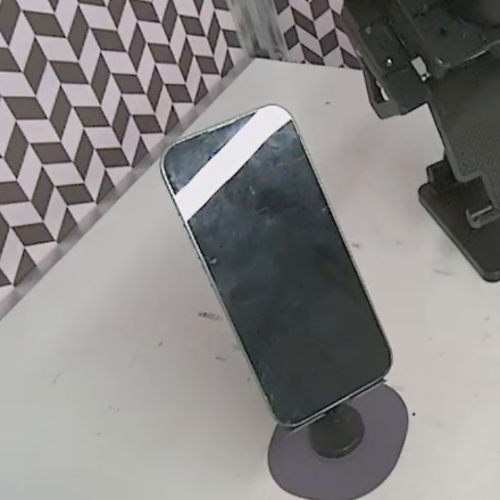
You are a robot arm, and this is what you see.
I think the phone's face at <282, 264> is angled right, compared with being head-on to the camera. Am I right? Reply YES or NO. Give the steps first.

Normal (right, down, forward): (0.15, -0.05, -0.99)
Result: YES

